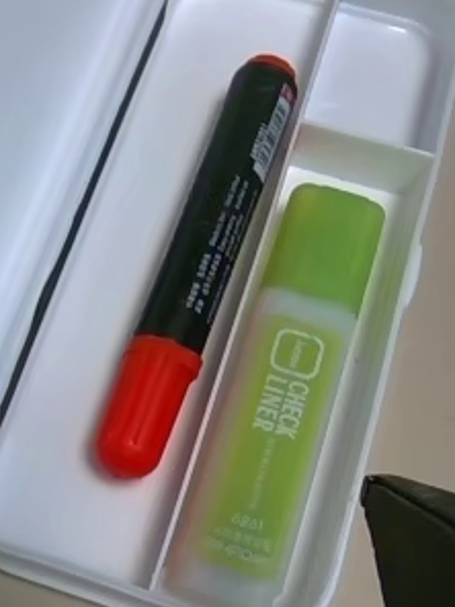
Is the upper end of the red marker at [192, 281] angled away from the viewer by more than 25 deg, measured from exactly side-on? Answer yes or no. Yes
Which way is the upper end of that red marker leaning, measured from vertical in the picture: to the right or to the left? To the right
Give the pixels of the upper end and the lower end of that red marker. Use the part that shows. [279, 58] and [115, 475]
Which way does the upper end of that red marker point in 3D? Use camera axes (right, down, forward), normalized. x=0.29, y=-0.80, z=0.52
